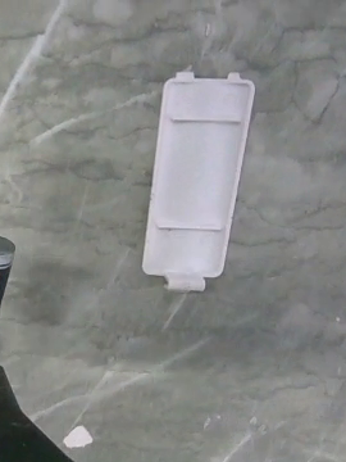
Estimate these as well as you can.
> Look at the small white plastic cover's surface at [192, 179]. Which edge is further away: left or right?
Right.
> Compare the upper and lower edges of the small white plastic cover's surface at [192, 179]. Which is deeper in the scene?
Lower.
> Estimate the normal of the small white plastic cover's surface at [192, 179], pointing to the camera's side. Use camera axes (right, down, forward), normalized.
(0.22, 0.25, -0.94)
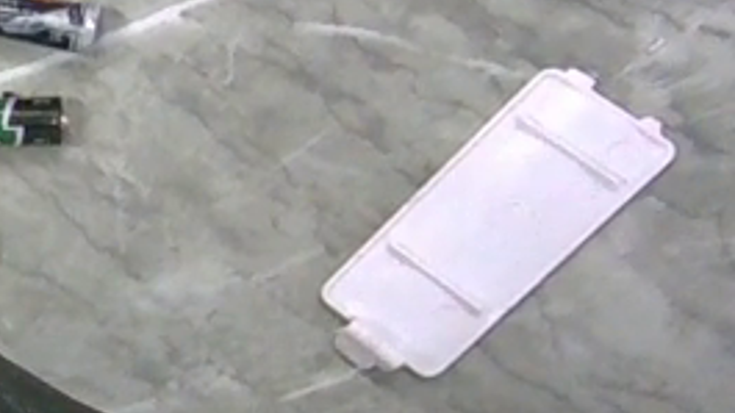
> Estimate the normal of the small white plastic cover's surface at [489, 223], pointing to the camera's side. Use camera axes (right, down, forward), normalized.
(0.13, 0.01, -0.99)
